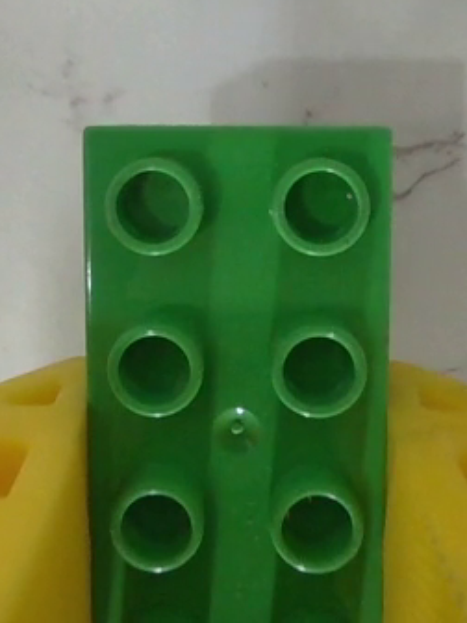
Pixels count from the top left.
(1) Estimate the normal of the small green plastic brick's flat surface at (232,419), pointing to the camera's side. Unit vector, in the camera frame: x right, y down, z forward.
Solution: (-0.01, 0.24, -0.97)
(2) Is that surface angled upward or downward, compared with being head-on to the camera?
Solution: Down.
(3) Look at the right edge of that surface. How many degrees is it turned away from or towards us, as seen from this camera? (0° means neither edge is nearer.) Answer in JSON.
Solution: {"direction": "towards", "degrees": 1}
